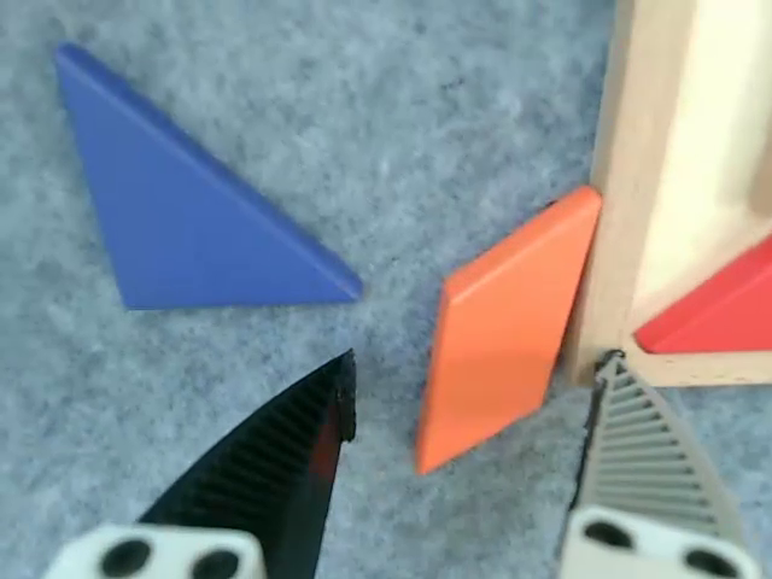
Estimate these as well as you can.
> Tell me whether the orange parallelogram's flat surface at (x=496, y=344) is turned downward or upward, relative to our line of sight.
down
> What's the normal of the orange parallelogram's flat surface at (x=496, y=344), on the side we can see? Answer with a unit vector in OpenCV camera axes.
[0.03, 0.45, -0.89]
